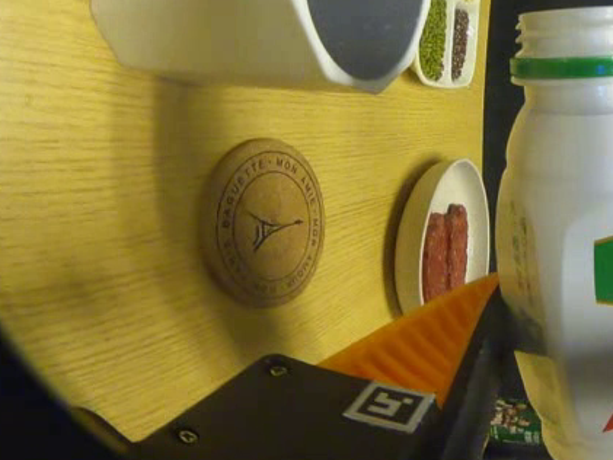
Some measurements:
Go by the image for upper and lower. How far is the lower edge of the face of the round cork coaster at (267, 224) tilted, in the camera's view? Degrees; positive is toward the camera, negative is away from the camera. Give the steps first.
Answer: Normal (right, down, forward): [0.80, 0.08, -0.59]
Result: -7
